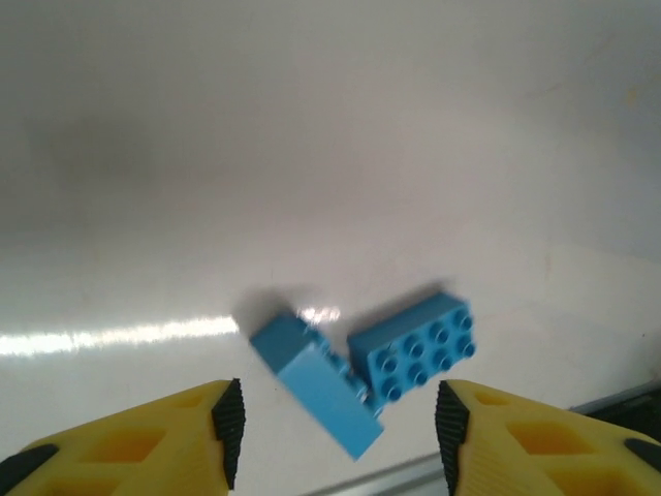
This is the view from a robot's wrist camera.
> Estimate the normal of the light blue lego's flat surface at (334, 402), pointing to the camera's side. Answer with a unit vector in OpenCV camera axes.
x=0.39, y=0.26, z=-0.88
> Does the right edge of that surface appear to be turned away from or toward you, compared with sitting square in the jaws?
away from me
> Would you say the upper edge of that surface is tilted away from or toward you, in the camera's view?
toward me
